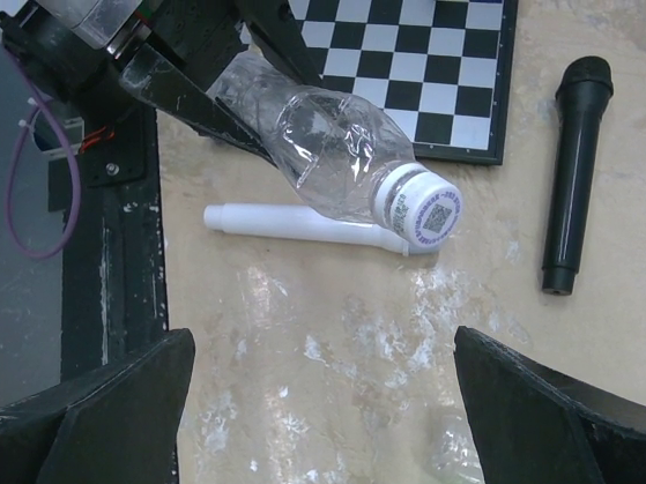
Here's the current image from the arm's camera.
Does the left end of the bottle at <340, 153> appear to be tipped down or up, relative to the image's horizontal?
Up.
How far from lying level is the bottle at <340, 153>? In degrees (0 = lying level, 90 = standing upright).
16 degrees.
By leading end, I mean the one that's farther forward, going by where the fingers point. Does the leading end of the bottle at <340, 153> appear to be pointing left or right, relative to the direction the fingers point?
Left.
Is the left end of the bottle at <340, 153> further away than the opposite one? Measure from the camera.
Yes.
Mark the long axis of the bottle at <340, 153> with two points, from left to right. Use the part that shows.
<221, 68> and <449, 233>
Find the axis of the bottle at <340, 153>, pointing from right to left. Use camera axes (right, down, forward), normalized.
(-0.60, -0.55, 0.58)
